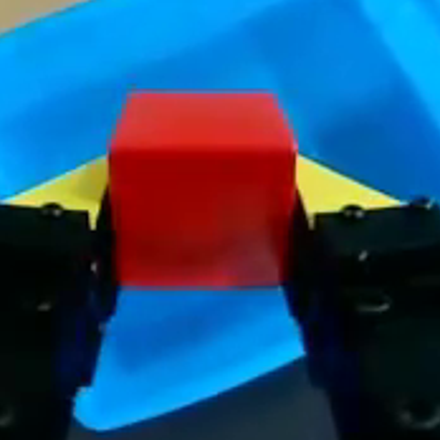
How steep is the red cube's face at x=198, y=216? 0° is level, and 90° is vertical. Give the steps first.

Normal (right, down, forward): [0.04, 0.58, -0.82]
Up: [0.04, -0.09, -1.00]
Result: 41 degrees

